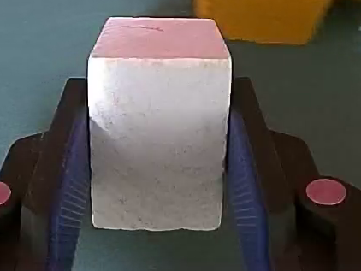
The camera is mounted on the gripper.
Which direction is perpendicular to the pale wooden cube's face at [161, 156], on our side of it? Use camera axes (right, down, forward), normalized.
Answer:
(0.00, 0.46, -0.89)
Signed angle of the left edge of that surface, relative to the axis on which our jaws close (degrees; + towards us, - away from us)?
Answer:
-2
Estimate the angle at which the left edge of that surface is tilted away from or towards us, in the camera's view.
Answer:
2° away
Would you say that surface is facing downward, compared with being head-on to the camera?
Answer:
yes
